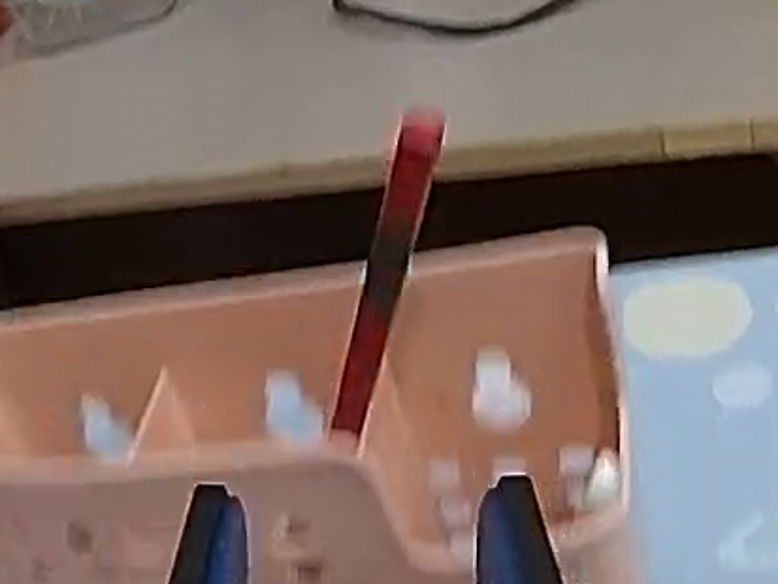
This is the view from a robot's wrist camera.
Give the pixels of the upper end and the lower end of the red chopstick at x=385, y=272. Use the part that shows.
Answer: x=427, y=109 and x=343, y=435
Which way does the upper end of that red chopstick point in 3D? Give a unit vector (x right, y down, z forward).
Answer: (0.20, -0.74, -0.65)
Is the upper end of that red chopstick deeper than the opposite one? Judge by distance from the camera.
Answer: no
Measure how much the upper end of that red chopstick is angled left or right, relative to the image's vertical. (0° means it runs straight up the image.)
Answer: right by 14°
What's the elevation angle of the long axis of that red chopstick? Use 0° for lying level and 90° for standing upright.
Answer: 63°
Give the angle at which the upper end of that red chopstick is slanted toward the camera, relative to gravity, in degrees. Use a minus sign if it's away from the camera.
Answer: 12
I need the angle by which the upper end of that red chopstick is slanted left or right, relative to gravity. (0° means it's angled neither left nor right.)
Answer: right by 25°
